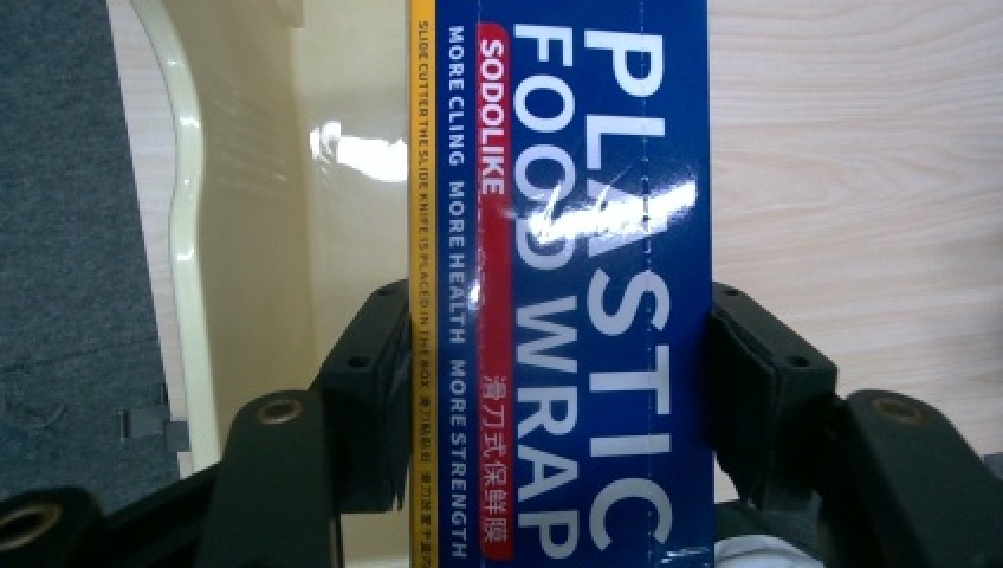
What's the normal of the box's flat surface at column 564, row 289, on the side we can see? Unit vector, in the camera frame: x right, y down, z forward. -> [0.10, -0.05, -0.99]
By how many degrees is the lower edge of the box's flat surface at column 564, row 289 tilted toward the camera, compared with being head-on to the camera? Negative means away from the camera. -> 2
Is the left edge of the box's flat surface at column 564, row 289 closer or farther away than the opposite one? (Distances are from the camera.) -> Closer
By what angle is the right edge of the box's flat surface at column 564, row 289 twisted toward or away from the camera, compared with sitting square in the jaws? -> 6° away from the camera
